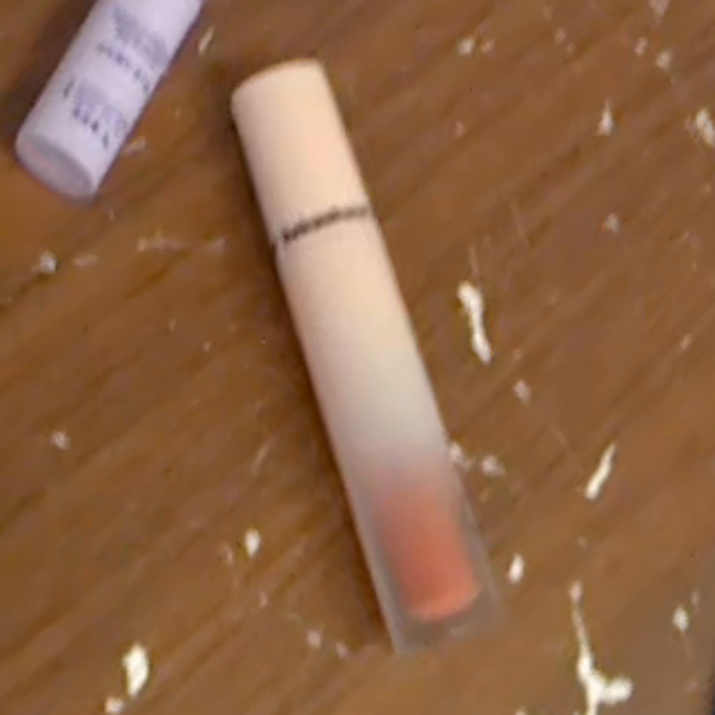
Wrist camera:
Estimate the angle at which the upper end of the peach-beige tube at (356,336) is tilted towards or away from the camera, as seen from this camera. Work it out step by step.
Ends: upper (276,67); lower (445,638)
Axis, lower to upper (right, down, forward): x=-0.29, y=-0.95, z=0.09
Result: away from the camera by 6 deg
